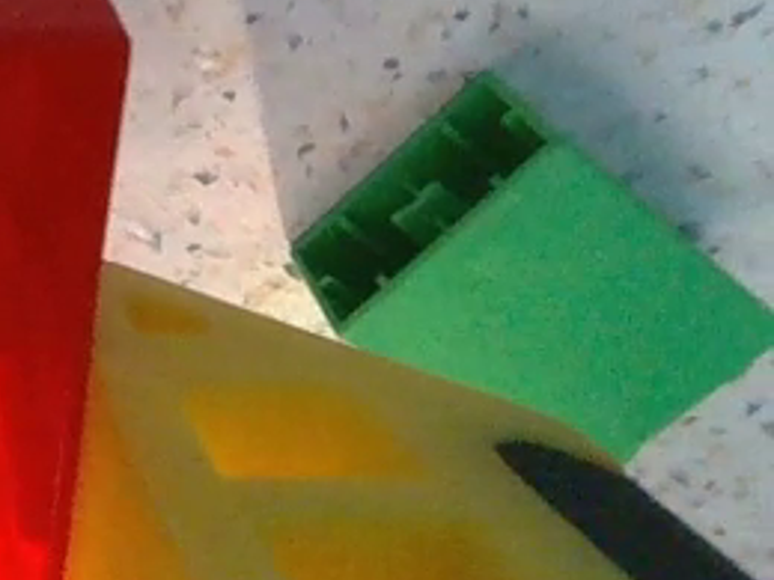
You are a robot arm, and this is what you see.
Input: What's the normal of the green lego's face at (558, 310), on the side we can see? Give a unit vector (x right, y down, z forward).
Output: x=0.36, y=0.59, z=-0.72
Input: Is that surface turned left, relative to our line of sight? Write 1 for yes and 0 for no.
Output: 0
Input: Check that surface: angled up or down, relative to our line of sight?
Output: down
